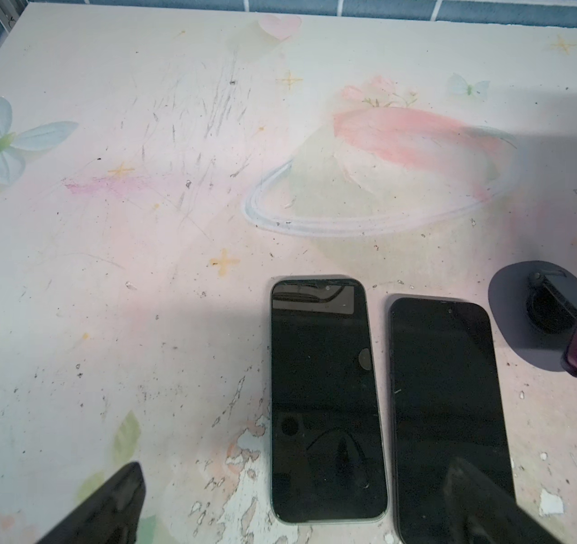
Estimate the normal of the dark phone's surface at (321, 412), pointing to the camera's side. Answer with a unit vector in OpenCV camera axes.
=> x=0.00, y=-0.44, z=-0.90
